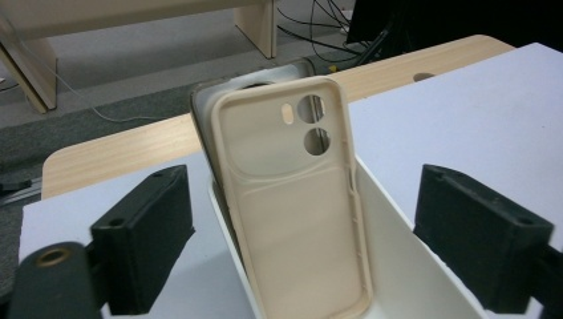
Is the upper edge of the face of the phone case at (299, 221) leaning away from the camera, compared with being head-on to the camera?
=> no
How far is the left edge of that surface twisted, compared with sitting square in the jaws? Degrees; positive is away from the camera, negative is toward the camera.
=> -16
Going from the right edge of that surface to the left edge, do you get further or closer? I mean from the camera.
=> closer
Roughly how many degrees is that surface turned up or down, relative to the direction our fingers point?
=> up by 9 degrees
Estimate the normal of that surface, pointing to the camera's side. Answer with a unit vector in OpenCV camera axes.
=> x=0.28, y=0.14, z=-0.95
